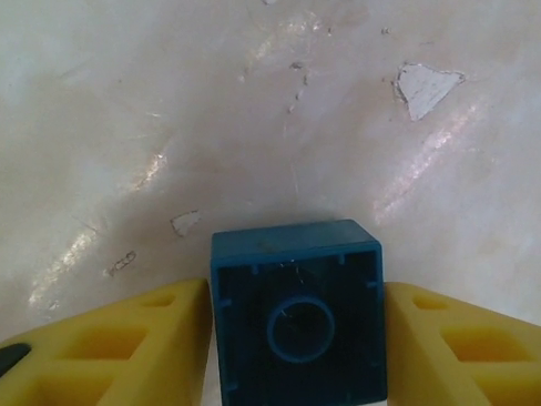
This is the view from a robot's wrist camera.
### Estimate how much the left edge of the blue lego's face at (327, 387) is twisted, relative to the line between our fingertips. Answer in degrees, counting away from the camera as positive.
-6

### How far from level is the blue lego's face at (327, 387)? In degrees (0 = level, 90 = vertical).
9°.

